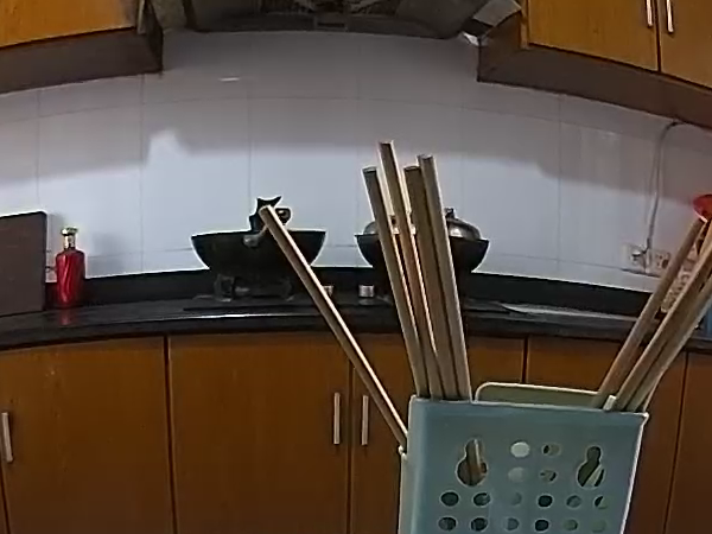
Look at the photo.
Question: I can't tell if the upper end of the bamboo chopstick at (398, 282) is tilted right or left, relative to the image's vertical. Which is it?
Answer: left

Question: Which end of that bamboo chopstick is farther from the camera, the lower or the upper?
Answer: the lower end

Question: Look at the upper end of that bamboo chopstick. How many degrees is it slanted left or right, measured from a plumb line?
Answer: left by 14 degrees

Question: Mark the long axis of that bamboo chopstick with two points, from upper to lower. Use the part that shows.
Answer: (370, 167) and (424, 398)

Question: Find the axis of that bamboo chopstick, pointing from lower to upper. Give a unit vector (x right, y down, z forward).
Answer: (-0.23, -0.91, -0.35)

